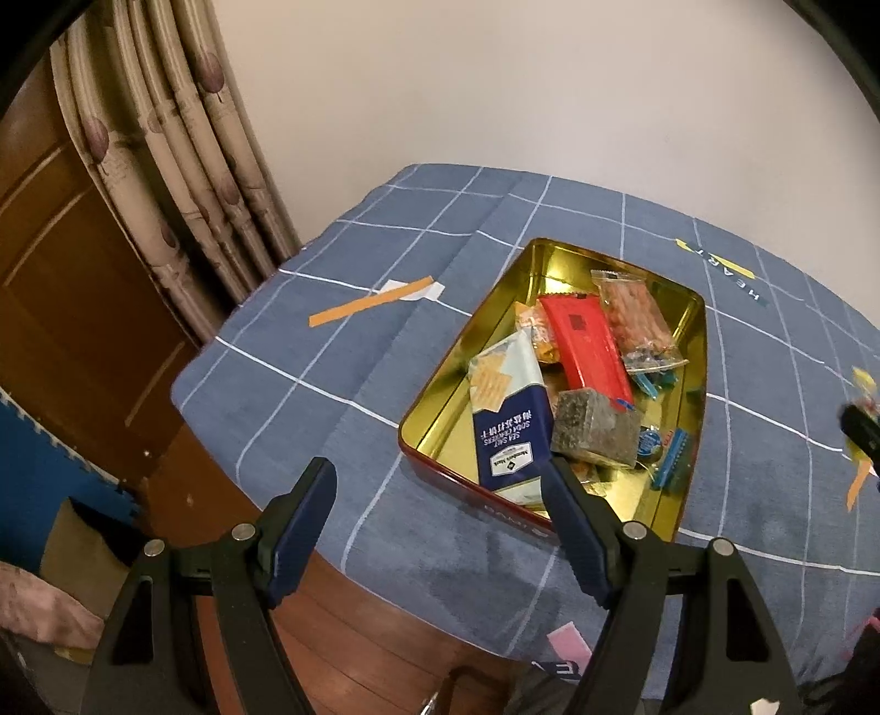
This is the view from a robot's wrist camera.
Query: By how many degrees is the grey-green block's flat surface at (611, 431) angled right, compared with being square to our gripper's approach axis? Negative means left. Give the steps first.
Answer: Normal (right, down, forward): x=0.43, y=-0.19, z=-0.88
Fingers: x=-0.02, y=-0.22, z=0.98
Result: 27
